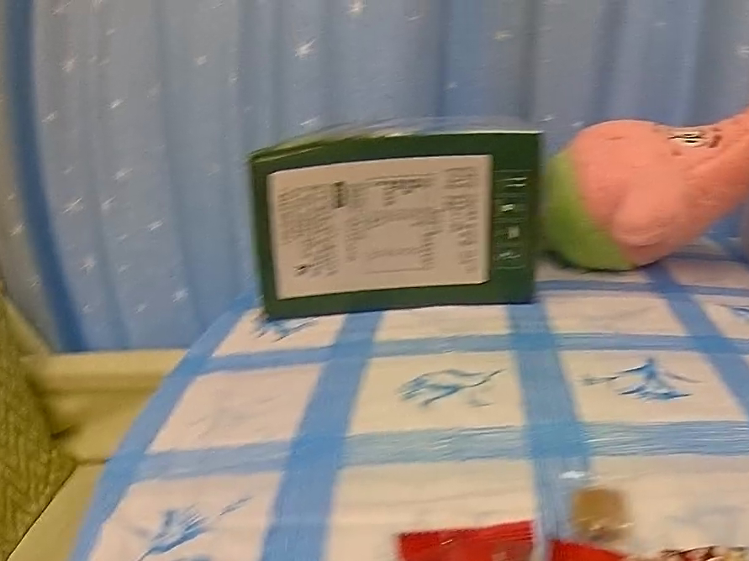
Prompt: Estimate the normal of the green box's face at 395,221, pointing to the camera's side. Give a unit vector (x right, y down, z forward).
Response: [-0.13, 0.26, -0.96]

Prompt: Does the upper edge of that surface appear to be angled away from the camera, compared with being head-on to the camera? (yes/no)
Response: no

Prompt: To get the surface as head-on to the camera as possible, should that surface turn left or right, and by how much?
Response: turn it 6 deg right

